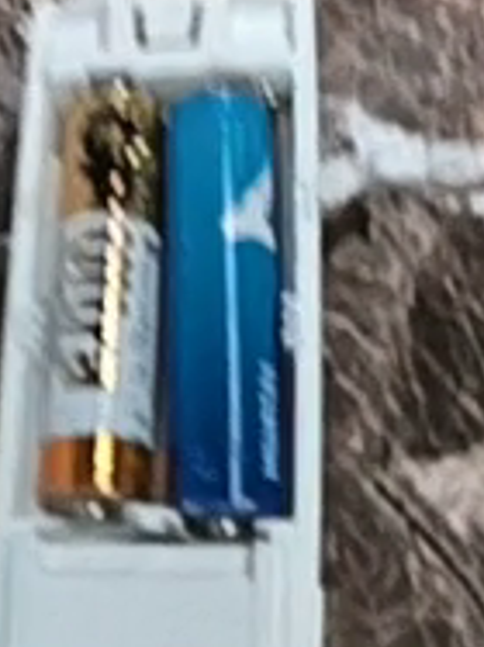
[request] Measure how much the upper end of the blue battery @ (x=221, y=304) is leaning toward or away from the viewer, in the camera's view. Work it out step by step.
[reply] Ends: upper (x=209, y=88); lower (x=230, y=519)
Axis, lower to upper (right, down, forward): [-0.04, -0.93, 0.37]
Result: 24° away
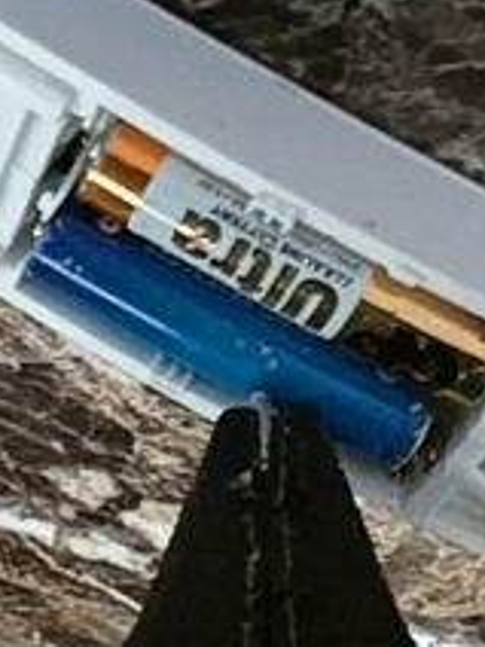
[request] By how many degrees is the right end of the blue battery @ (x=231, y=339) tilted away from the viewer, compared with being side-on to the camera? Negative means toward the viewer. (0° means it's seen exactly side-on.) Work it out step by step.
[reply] Ends: right (x=424, y=430); left (x=42, y=238)
Axis, left to right (right, down, forward): [0.89, 0.46, 0.00]
Result: 0
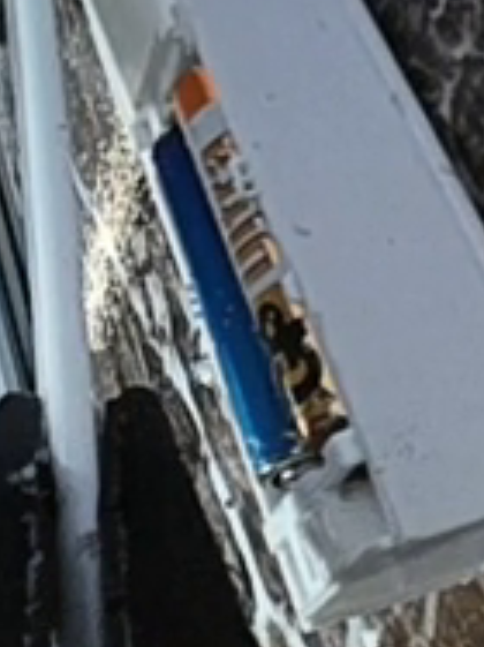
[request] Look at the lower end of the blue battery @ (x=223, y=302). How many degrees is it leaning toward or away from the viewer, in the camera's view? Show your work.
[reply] Ends: lower (x=285, y=473); upper (x=162, y=132)
Axis, upper to lower (right, down, forward): [0.29, 0.78, -0.55]
Result: 36° toward
